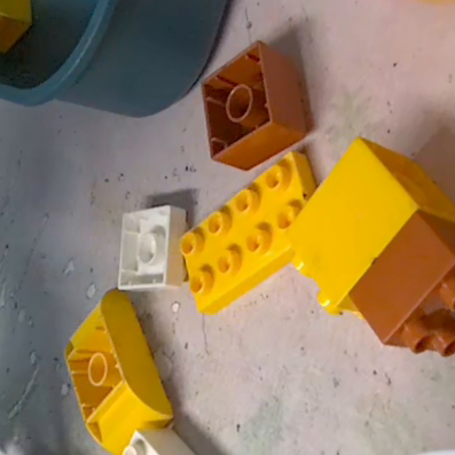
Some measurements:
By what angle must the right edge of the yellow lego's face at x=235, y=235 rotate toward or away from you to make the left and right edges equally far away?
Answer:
turn it 45° away from me
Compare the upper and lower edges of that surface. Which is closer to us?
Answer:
lower
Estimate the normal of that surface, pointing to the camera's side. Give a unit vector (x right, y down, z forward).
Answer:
[-0.70, -0.16, -0.69]
